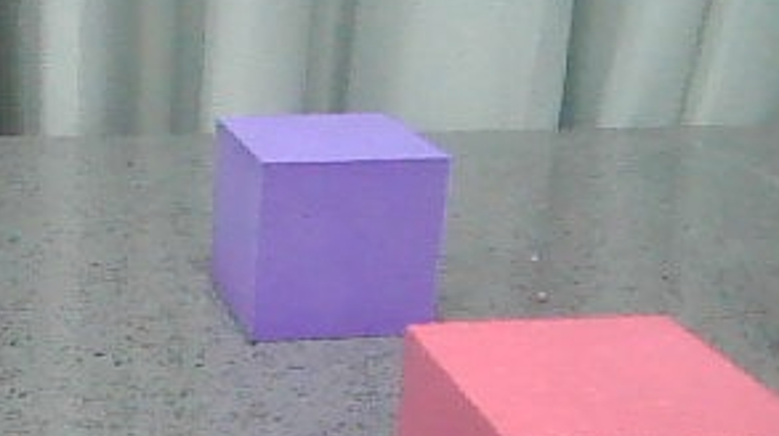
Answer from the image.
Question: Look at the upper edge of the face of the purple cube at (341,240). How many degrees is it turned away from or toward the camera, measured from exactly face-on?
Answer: 20 degrees toward

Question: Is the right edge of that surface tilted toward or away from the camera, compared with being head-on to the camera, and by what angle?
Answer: 19 degrees away

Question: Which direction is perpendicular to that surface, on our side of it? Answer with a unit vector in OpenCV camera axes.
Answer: (0.34, 0.31, -0.89)

